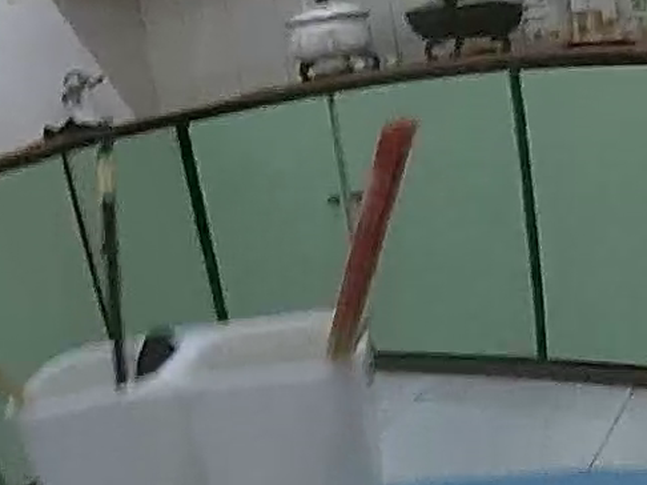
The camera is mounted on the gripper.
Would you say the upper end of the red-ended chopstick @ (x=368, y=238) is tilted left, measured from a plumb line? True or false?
False.
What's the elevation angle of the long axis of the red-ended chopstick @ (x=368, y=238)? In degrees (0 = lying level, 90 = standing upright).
59°.
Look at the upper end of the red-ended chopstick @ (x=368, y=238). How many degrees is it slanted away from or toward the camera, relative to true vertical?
24° toward.
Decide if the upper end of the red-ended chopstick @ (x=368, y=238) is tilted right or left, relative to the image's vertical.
Right.
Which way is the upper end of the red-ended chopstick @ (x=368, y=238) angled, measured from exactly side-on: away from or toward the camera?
Toward.
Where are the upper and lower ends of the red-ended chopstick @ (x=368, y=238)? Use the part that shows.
(x=402, y=117) and (x=336, y=360)
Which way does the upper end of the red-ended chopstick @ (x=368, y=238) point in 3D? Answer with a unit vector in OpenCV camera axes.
[0.18, -0.82, -0.54]
